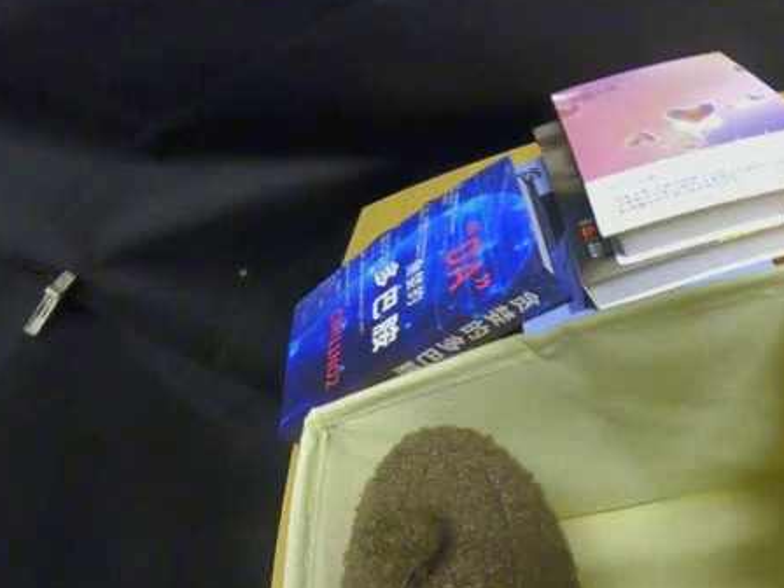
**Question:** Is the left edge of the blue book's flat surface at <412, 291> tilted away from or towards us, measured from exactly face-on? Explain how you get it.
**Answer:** Normal (right, down, forward): (-0.72, -0.47, -0.50)
Result: Away from us.

